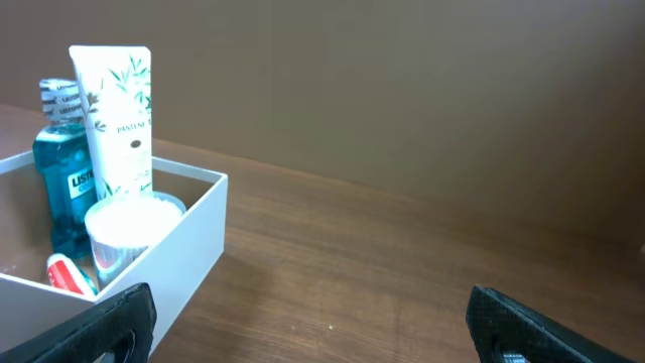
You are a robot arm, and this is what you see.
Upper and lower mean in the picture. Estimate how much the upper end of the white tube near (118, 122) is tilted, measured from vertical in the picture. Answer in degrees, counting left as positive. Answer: 8
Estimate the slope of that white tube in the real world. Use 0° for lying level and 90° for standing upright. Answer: 84°
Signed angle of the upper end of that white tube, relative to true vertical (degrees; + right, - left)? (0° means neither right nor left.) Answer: -3
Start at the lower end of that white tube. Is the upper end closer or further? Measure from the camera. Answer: closer
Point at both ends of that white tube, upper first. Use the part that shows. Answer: (107, 43) and (128, 195)
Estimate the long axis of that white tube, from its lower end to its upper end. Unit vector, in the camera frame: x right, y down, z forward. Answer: [0.09, -0.92, -0.38]
